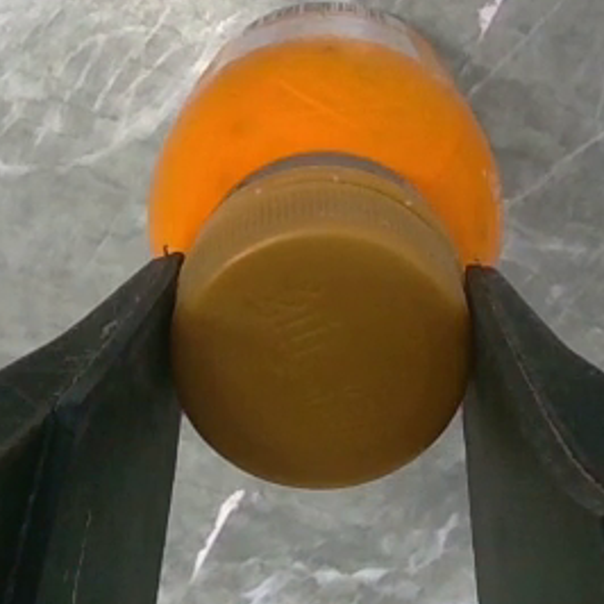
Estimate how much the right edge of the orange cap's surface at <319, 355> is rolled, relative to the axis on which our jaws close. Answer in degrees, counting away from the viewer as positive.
3
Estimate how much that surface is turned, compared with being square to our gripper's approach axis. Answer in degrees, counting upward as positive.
40
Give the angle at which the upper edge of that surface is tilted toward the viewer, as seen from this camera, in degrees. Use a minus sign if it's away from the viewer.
21
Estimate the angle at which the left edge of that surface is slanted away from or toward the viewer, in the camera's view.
Toward by 1 degree.
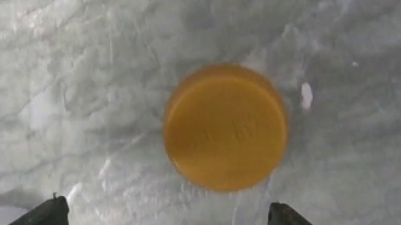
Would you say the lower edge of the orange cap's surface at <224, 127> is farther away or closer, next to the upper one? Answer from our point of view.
Farther away.
